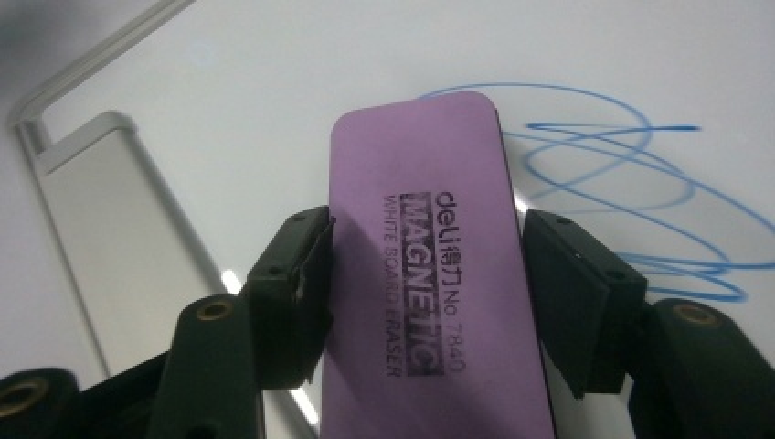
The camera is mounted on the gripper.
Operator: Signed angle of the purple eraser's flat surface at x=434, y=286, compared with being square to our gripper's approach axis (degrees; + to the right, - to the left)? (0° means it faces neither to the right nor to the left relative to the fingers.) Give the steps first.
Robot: Normal (right, down, forward): (-0.20, -0.35, -0.91)
Fingers: (-0.01, -0.31, 0.95)
Result: -15
